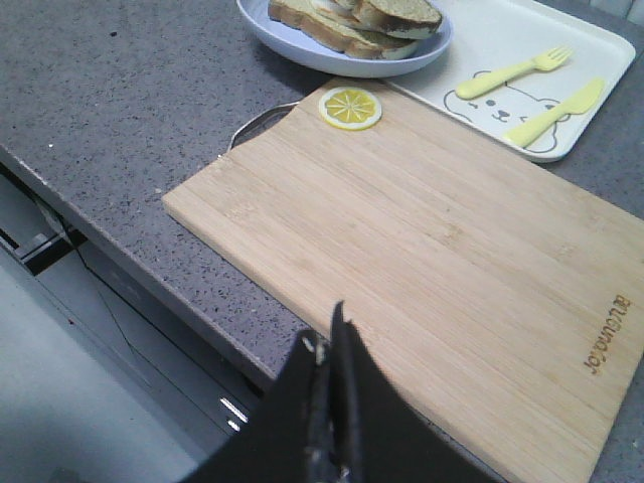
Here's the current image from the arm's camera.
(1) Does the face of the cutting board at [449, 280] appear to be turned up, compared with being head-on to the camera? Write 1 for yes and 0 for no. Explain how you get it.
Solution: Normal (right, down, forward): (0.07, -0.59, -0.80)
Result: 1
